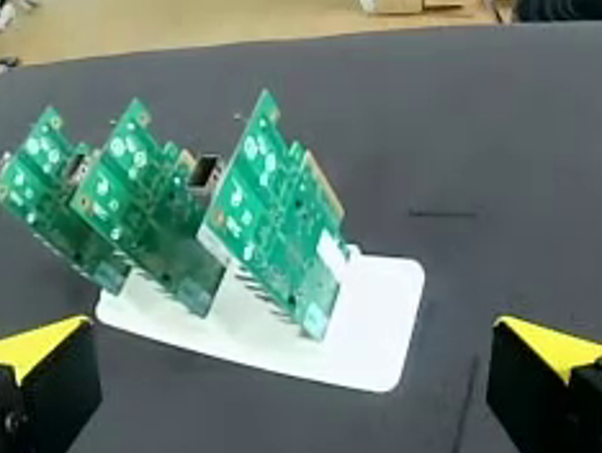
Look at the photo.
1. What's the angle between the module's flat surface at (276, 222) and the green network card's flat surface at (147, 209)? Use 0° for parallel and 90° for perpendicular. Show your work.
Normal (right, down, forward): (0.88, 0.08, -0.48)
Other normal: (0.86, 0.06, -0.50)
Result: 2 degrees
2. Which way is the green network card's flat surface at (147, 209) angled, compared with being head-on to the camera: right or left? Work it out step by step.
Normal (right, down, forward): (0.86, 0.06, -0.50)
Result: right
